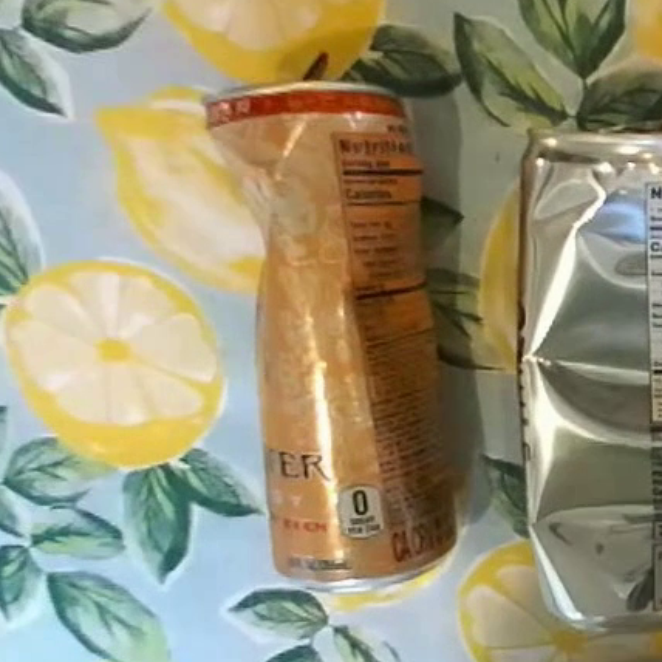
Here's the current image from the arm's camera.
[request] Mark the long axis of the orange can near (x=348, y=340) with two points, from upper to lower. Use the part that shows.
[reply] (x=332, y=82) and (x=363, y=586)
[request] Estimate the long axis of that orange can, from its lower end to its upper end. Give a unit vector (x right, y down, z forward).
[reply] (-0.04, -0.98, -0.18)
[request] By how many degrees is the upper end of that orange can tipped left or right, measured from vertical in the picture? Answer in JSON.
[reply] {"direction": "left", "degrees": 4}
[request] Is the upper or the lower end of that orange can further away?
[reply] lower
